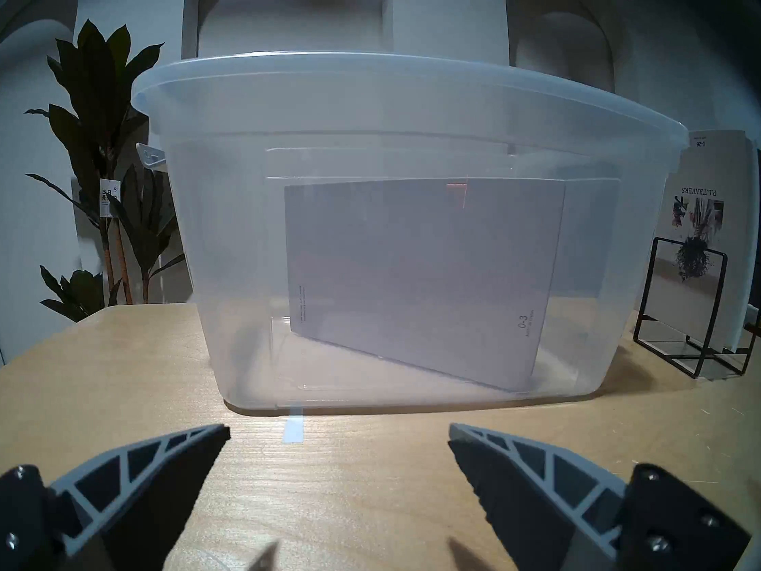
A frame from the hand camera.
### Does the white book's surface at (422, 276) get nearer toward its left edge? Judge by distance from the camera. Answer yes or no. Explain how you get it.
Normal (right, down, forward): x=0.17, y=0.31, z=-0.93
Result: Yes.

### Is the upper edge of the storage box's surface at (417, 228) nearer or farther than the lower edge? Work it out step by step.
Normal (right, down, forward): x=0.17, y=0.33, z=-0.93
Result: Nearer.

